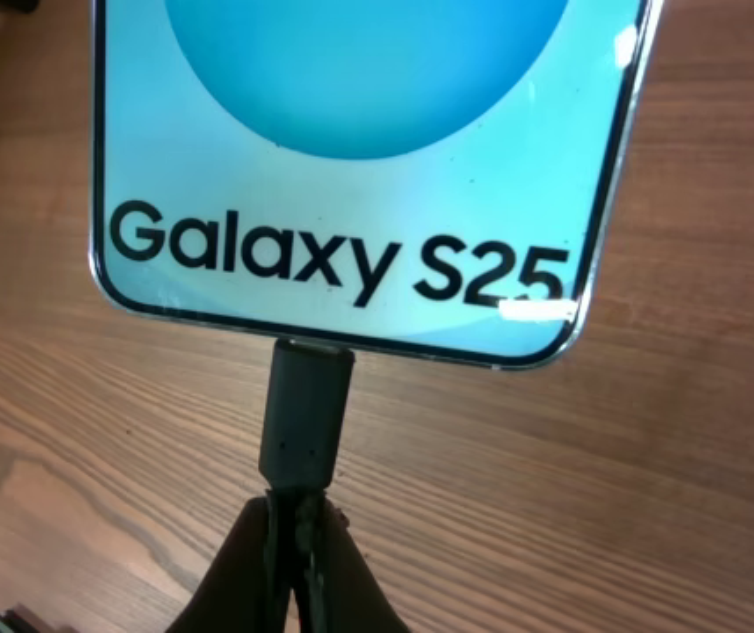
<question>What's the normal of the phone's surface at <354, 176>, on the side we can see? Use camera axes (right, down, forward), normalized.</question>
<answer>(-0.03, 0.28, -0.96)</answer>
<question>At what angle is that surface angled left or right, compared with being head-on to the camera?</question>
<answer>4° left</answer>
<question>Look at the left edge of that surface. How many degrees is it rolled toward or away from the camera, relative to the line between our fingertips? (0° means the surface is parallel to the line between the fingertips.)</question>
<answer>10° away from the camera</answer>
